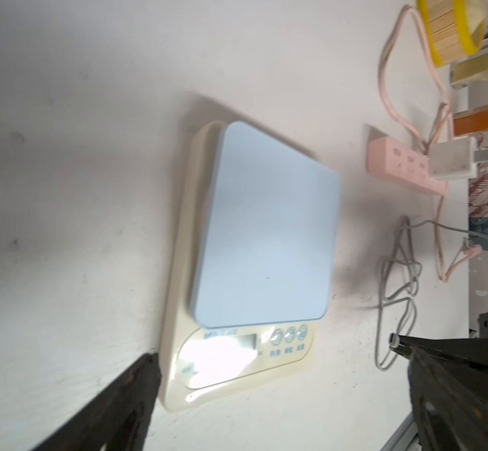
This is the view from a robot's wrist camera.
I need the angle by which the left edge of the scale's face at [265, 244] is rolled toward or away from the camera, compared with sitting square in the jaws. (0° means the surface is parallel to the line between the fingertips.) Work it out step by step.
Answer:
Normal (right, down, forward): x=0.54, y=0.03, z=-0.84
Line between the fingertips: x=0.99, y=0.00, z=-0.14
Result: 41 deg toward the camera
